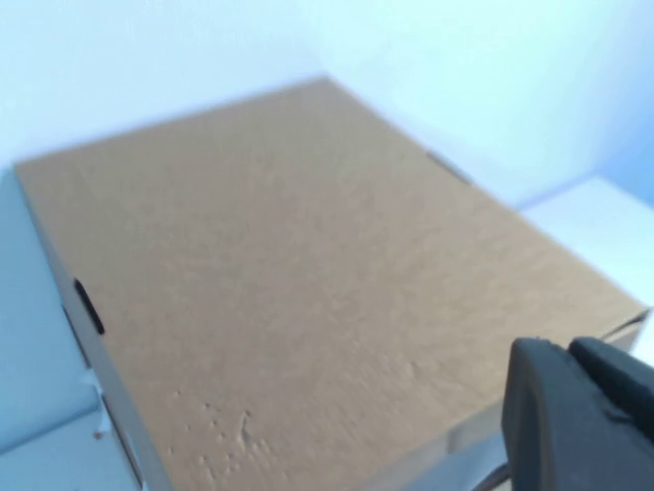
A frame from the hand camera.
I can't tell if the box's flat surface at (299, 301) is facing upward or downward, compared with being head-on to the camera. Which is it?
upward
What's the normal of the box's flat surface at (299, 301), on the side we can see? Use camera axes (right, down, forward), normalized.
[0.03, -0.74, -0.67]
